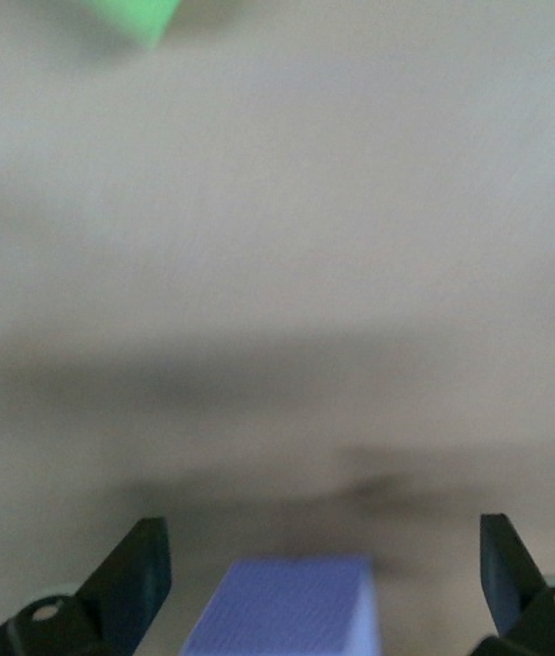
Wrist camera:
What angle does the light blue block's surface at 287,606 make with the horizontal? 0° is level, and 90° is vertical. 85 degrees
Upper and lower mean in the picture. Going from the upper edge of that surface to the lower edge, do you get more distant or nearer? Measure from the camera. Nearer
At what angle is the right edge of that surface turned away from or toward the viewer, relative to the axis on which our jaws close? 0 degrees
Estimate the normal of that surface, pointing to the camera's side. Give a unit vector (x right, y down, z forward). x=-0.02, y=-1.00, z=-0.05
